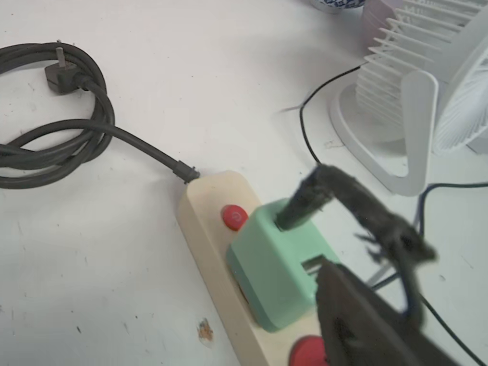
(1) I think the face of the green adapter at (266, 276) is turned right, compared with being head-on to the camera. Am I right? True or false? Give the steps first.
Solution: Normal (right, down, forward): x=-0.78, y=0.23, z=-0.59
Result: False
